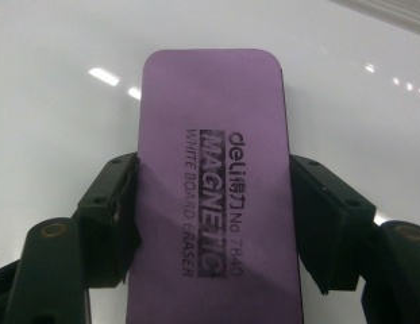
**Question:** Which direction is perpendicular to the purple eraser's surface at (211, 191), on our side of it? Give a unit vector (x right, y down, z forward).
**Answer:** x=0.05, y=-0.24, z=-0.97

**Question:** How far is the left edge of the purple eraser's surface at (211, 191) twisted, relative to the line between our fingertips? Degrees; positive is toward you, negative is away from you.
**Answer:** -3

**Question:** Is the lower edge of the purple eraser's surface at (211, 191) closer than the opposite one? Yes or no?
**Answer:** yes

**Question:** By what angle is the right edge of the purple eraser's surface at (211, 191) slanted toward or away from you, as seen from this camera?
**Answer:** away by 3°

